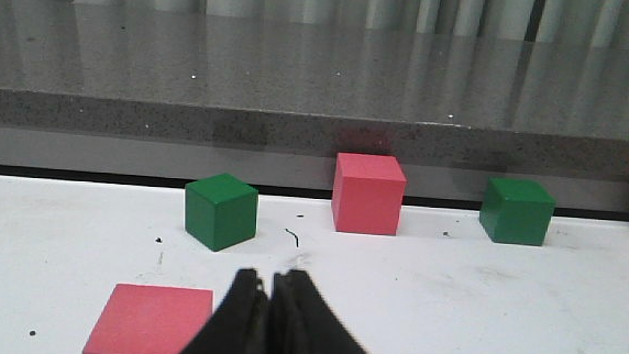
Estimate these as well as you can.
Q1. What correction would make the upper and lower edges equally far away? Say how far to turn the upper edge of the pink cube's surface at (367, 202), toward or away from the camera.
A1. turn it away from the camera by 28°

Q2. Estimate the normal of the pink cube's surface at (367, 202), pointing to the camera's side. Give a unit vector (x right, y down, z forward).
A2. [0.02, 0.42, -0.91]

